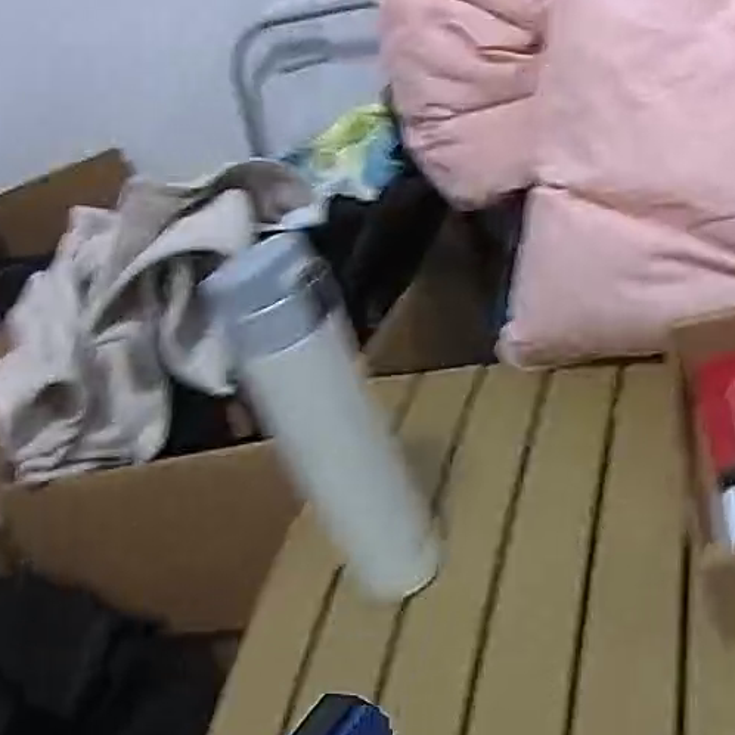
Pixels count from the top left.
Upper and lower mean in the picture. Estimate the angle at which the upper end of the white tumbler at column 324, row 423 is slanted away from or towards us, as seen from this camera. Towards us by 33°
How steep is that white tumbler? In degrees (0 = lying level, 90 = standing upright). 89°
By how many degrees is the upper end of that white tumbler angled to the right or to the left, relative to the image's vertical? To the left by 26°
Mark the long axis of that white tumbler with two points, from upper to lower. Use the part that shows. column 246, row 249 and column 413, row 592
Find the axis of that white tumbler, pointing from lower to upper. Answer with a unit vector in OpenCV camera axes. [-0.35, -0.79, -0.50]
